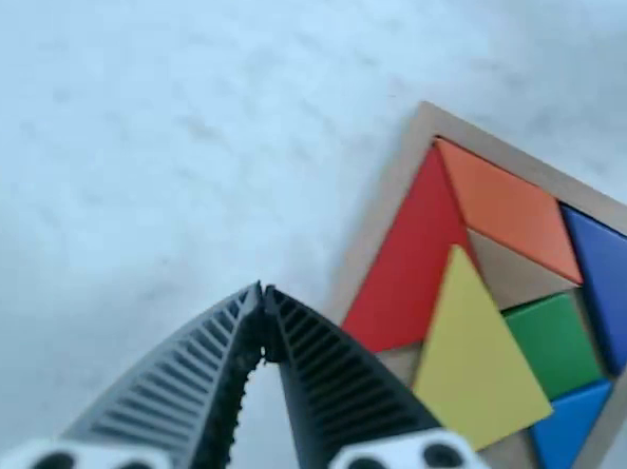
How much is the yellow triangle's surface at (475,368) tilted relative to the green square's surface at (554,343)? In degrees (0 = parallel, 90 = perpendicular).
2 degrees
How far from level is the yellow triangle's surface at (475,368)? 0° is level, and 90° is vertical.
2 degrees
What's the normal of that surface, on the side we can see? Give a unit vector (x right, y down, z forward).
[0.03, 0.07, -1.00]
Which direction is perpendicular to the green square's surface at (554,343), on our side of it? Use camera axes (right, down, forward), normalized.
[0.03, 0.10, -0.99]
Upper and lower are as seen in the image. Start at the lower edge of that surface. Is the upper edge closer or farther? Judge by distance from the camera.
closer
